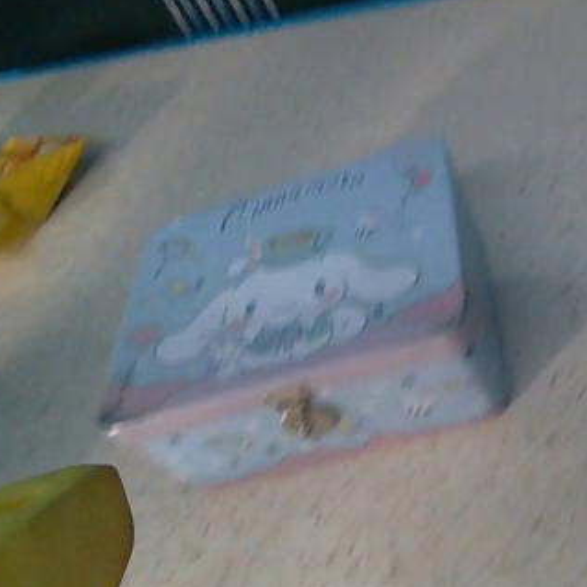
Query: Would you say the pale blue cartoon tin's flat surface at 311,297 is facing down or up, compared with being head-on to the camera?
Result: Up
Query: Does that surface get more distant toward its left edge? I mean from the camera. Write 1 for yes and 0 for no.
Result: 1
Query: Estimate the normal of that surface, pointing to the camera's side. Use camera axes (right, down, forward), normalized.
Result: x=-0.46, y=-0.59, z=-0.67
